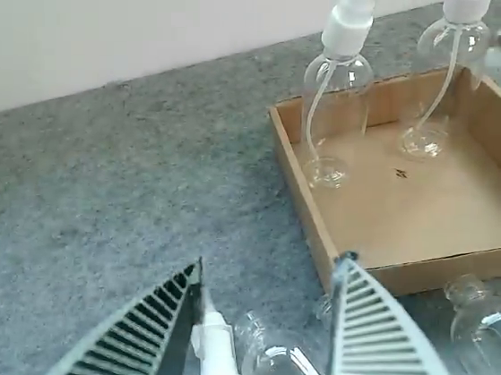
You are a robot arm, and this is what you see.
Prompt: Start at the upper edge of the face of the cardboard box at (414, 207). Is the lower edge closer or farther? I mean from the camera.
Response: Closer

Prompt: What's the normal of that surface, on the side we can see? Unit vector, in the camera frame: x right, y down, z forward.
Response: x=-0.08, y=-0.67, z=-0.74

